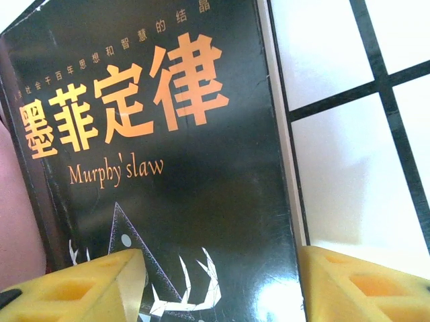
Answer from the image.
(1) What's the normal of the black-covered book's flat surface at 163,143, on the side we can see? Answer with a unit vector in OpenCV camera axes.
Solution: [-0.43, 0.12, -0.90]
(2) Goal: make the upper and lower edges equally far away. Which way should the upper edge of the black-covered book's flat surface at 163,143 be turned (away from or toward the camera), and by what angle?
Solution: turn it away from the camera by 5°
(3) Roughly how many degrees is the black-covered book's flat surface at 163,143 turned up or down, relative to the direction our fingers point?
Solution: up by 19°
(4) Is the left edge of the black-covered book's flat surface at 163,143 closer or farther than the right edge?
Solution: farther
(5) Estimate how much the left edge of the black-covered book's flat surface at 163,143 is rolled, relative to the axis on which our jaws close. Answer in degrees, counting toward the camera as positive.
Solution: -25
